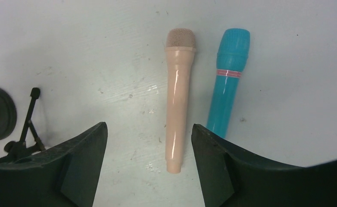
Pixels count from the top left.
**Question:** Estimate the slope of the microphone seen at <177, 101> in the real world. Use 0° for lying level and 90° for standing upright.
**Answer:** 5°.

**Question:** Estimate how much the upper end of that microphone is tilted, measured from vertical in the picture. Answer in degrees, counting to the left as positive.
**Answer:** -3

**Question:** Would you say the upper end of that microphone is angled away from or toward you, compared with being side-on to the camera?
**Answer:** Toward.

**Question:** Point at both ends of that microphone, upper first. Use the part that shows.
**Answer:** <180, 28> and <173, 173>

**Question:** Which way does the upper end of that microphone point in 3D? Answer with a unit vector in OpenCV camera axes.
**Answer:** [0.04, -0.98, -0.18]

